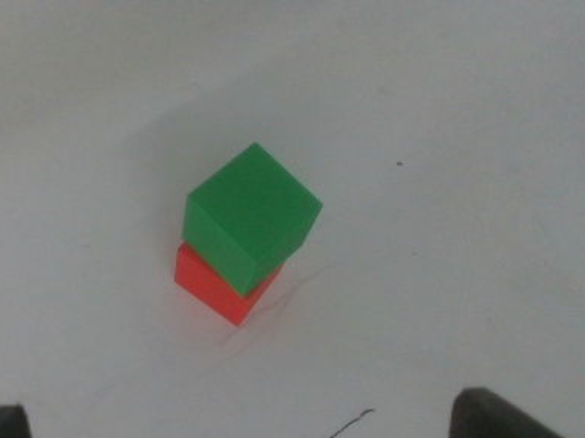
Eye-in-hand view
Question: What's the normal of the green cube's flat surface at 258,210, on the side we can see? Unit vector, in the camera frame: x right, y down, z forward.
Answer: (0.20, -0.40, -0.89)

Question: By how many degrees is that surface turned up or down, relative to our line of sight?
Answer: Up by 25°

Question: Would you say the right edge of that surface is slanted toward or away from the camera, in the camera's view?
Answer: Away

